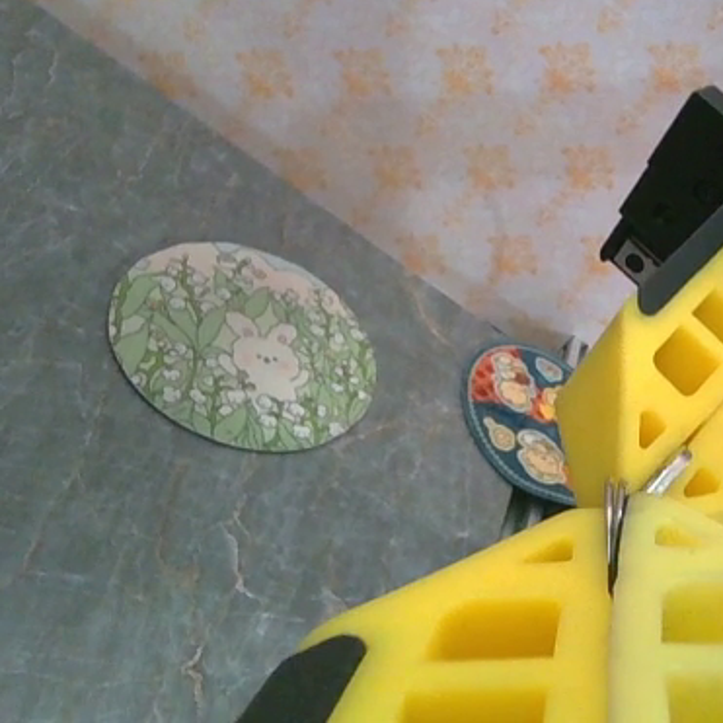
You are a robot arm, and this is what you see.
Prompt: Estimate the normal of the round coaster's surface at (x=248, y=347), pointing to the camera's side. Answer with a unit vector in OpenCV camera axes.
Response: (0.46, -0.58, -0.67)

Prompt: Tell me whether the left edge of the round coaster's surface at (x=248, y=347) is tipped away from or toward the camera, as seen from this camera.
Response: toward

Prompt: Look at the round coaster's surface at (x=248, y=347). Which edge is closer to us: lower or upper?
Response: lower

